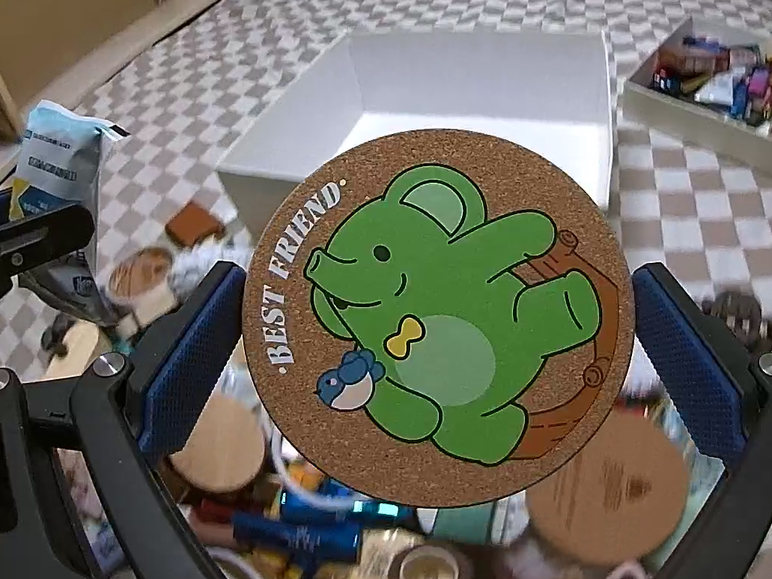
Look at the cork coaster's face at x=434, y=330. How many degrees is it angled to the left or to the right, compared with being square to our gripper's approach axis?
1 deg to the left
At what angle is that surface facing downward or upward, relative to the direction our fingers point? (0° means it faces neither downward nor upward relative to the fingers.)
41 deg upward
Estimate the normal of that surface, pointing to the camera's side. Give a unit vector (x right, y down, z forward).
[-0.12, -0.13, -0.98]
